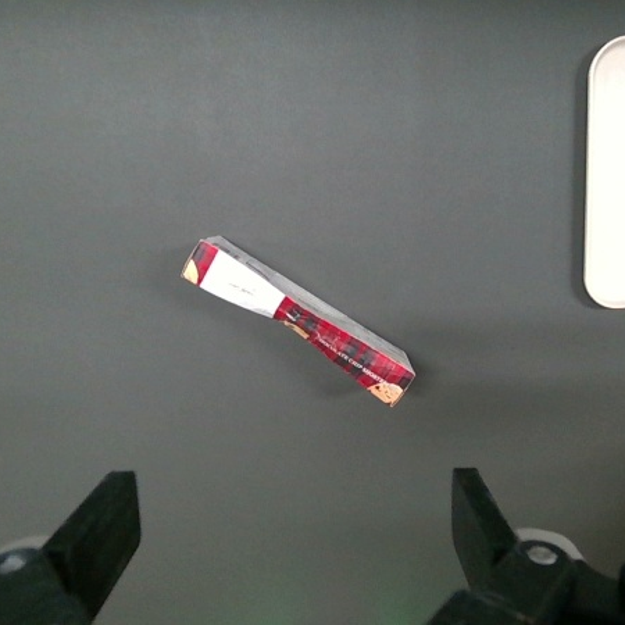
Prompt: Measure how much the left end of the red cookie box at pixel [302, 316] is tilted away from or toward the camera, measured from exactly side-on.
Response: 3 degrees toward the camera

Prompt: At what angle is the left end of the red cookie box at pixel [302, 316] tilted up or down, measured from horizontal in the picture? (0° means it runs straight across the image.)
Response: 33 degrees up

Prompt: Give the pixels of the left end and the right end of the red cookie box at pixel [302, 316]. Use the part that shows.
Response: [194, 247] and [409, 384]

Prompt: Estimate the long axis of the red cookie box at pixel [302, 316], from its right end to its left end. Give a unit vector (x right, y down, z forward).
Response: x=-0.84, y=-0.54, z=-0.07

